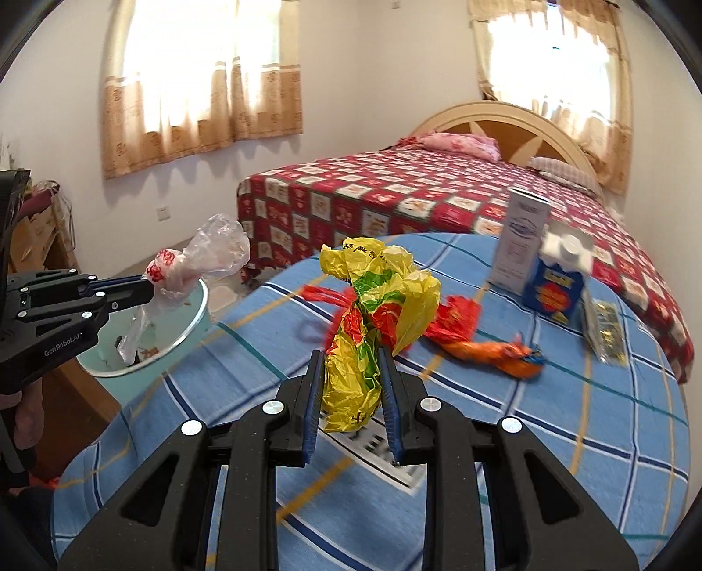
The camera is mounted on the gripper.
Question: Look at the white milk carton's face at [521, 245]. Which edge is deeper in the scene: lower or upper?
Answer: The lower edge.

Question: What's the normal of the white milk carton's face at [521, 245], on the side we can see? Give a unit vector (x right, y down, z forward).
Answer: [-0.65, 0.40, -0.65]

